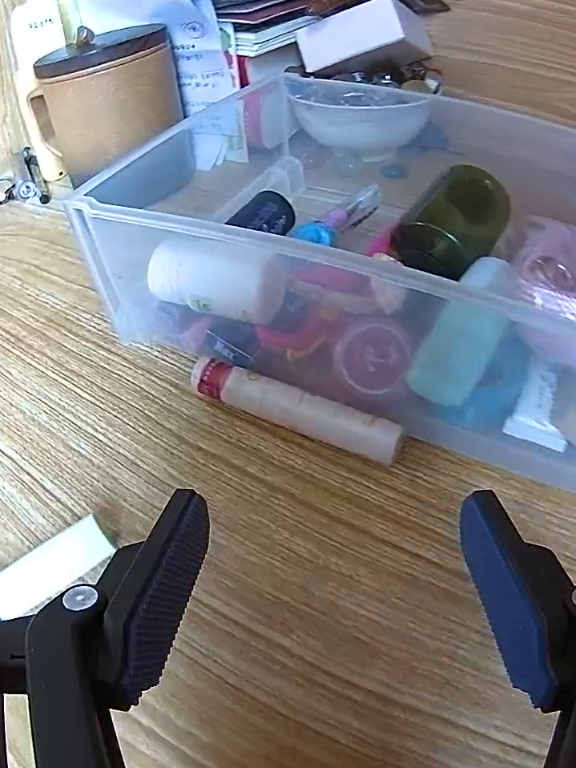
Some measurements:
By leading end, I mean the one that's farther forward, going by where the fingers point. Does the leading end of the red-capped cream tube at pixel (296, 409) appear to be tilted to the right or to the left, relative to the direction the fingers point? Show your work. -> Ends: left (193, 369); right (400, 448)
Axis, right to left (right, down, forward): [-0.88, -0.32, 0.34]
Fingers: [0.08, -0.26, 0.96]
Result: left
